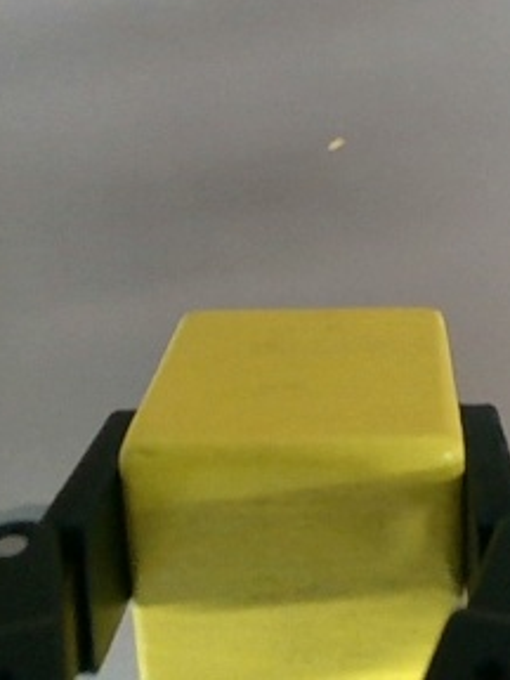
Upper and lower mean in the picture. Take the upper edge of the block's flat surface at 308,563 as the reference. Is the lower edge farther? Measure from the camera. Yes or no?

yes

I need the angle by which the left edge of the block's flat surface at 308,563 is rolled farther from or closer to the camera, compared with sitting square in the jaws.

4° farther

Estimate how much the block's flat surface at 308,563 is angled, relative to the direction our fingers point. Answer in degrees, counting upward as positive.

-6

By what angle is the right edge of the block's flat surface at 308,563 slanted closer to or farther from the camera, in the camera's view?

8° closer

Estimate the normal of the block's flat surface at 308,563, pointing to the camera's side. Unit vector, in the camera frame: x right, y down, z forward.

x=-0.17, y=0.43, z=-0.89

